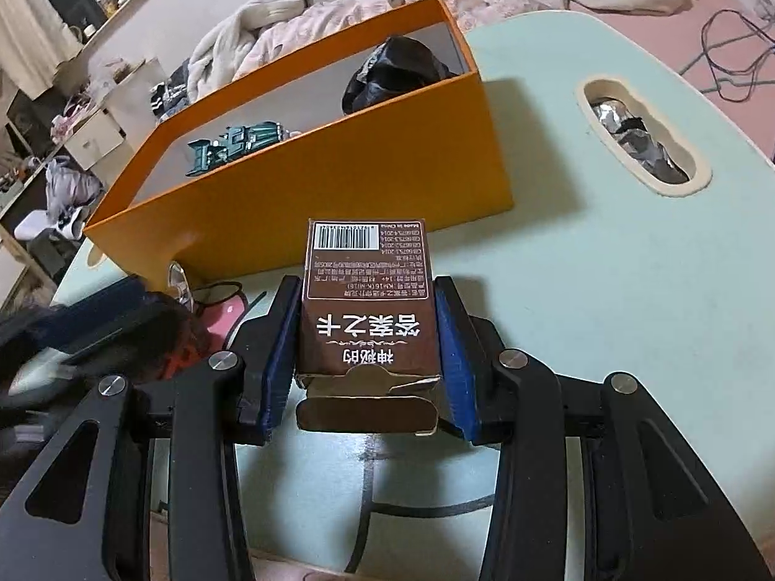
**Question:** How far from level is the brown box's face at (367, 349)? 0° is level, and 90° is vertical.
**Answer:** 29°

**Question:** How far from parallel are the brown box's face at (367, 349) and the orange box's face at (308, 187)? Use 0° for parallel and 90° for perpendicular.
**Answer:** 76°

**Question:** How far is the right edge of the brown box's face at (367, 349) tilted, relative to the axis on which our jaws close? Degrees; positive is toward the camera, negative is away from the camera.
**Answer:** 2

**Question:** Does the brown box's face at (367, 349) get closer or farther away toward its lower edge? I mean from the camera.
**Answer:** Closer

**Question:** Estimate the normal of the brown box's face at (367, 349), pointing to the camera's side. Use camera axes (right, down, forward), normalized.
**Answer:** x=0.03, y=-0.32, z=-0.95

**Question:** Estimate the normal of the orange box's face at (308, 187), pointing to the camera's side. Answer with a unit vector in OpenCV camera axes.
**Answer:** x=-0.02, y=0.84, z=-0.54

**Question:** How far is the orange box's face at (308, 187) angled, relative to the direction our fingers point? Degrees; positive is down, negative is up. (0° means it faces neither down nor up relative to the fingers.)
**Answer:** 28

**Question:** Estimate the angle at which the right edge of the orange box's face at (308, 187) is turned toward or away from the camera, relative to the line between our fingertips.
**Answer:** 3° toward the camera

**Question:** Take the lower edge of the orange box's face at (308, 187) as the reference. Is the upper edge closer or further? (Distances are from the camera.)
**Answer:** Closer

